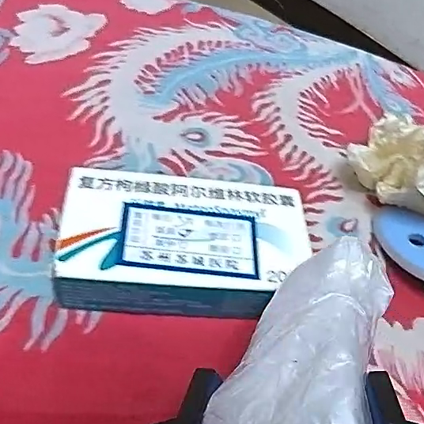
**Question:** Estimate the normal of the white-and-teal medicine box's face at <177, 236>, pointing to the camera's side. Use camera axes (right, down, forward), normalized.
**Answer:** (0.19, -0.66, -0.73)

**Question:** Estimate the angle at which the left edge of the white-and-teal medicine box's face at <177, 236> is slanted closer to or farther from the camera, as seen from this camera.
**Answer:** 10° closer

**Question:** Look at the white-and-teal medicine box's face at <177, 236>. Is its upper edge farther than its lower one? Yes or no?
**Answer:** yes

